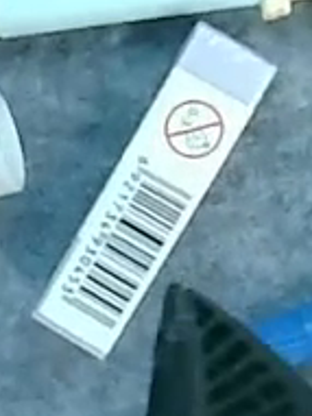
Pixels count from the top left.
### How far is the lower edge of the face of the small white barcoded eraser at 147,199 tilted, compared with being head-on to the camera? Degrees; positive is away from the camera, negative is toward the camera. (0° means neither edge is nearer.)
8

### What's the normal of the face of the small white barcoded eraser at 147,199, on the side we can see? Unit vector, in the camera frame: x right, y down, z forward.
[-0.04, 0.15, -0.99]

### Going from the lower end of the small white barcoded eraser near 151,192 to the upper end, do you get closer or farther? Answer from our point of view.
closer

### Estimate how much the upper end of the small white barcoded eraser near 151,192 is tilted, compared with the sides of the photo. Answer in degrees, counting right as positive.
31

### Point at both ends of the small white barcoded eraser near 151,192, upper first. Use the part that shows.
241,45 and 63,338

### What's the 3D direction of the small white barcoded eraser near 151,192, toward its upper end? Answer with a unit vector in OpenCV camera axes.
[0.51, -0.84, -0.15]

